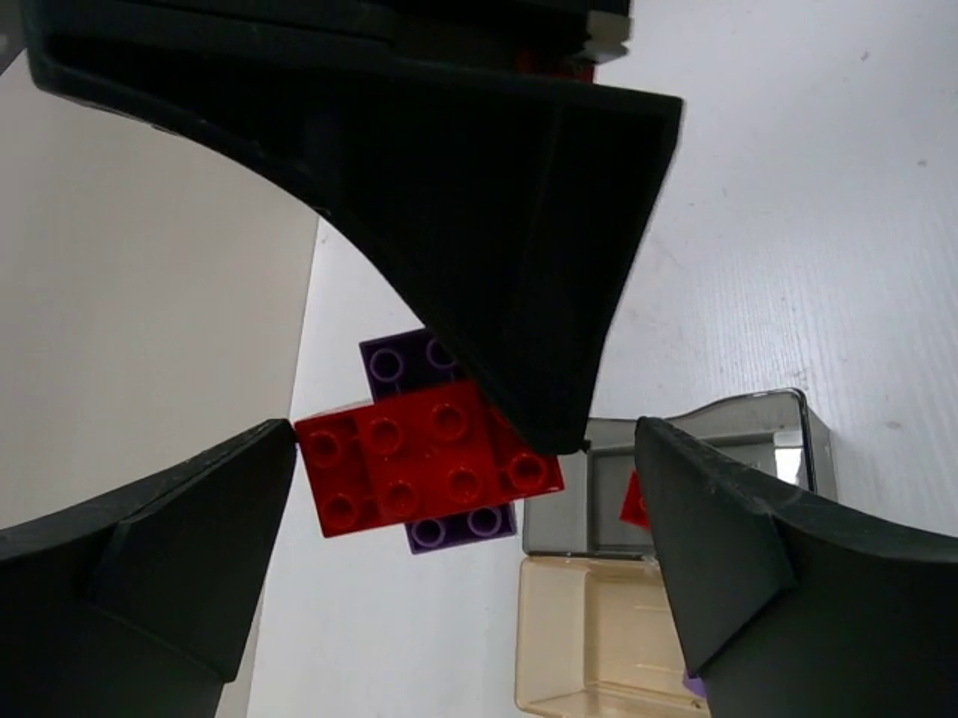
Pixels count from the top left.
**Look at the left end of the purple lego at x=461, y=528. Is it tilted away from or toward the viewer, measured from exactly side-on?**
away from the viewer

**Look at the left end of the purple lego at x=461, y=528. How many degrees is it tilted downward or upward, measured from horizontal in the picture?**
downward by 11 deg

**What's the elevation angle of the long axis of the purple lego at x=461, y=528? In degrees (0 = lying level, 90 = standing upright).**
30 deg

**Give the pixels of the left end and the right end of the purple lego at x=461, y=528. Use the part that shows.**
x=407, y=539 and x=515, y=517

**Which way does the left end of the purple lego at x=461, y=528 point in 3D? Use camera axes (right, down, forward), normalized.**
x=-0.97, y=0.22, z=0.09

